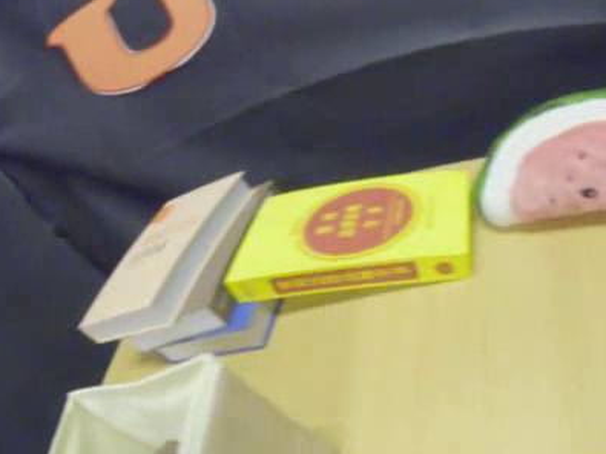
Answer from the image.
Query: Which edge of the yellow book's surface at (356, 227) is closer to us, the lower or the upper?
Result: lower
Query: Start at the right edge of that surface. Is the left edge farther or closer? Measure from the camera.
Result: farther
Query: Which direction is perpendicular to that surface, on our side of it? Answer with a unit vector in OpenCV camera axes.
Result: (-0.37, -0.75, -0.55)
